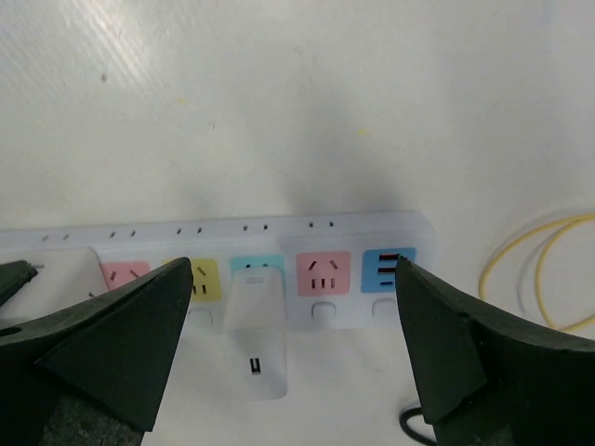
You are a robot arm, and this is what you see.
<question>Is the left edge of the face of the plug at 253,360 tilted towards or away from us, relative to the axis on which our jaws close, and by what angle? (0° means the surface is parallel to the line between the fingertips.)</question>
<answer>4° towards</answer>
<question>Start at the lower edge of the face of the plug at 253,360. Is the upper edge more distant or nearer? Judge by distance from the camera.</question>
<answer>nearer</answer>
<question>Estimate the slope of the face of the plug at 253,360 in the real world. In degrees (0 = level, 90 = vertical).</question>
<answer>2°</answer>
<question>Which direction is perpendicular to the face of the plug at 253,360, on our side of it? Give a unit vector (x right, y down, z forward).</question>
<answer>[0.05, 0.42, -0.91]</answer>
